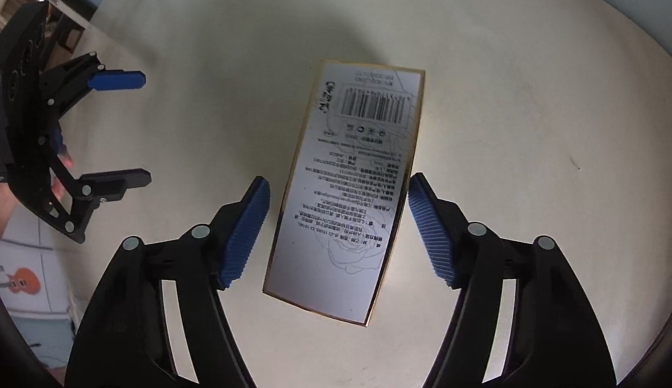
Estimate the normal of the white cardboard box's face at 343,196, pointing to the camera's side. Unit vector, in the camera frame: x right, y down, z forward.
x=-0.27, y=-0.04, z=-0.96

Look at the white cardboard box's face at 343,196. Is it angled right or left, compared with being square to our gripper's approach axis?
left

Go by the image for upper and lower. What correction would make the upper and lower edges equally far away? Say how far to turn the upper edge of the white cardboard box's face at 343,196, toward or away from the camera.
turn it 2 degrees toward the camera

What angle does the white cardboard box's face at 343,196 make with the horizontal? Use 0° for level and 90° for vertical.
3 degrees

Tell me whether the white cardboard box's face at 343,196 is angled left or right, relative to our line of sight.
left

